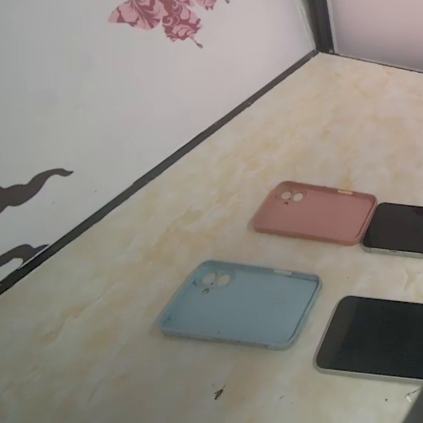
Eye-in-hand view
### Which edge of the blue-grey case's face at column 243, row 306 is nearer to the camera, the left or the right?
The right edge

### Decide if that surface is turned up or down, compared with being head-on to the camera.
Up

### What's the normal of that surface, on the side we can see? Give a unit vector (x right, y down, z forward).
x=-0.30, y=-0.68, z=-0.67

